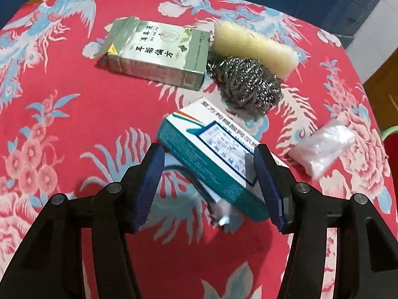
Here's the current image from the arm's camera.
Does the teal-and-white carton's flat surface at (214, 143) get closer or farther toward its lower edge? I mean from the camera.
closer

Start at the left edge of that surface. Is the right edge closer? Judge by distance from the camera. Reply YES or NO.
NO

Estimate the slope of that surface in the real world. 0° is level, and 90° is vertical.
15 deg

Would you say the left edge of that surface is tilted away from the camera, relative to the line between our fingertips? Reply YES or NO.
NO

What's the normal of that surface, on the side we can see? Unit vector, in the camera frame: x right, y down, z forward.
x=0.32, y=-0.51, z=-0.80

